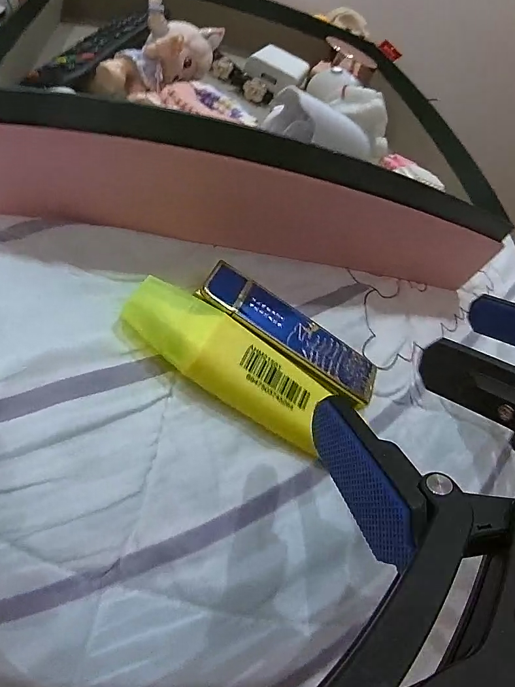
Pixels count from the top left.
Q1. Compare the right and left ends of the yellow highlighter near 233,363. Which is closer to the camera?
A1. Left

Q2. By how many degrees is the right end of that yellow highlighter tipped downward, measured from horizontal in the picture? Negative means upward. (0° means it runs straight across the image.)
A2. 36

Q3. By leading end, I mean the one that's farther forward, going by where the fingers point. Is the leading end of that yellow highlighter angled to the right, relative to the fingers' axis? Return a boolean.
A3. False

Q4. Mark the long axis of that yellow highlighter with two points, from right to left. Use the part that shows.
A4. 331,435 and 134,291

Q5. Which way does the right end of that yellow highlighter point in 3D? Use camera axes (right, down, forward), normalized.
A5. x=0.80, y=0.58, z=0.15

